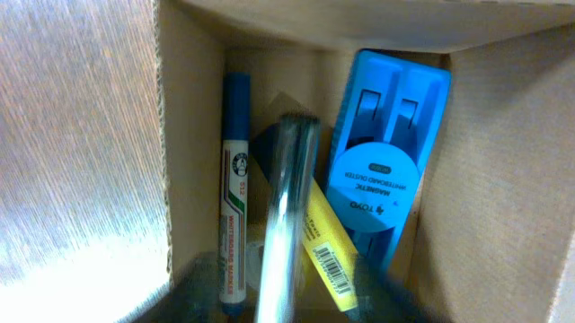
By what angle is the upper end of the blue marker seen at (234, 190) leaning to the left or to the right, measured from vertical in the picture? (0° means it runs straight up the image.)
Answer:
right by 2°
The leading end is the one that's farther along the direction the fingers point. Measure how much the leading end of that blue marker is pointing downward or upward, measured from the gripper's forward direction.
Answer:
up by 65°
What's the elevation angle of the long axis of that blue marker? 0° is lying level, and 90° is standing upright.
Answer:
14°
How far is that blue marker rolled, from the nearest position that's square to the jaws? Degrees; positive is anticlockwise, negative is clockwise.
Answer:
-1
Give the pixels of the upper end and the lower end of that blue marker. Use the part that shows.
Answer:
(237, 73) and (231, 316)
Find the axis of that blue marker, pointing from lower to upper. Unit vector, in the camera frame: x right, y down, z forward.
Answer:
[0.03, -1.00, 0.01]
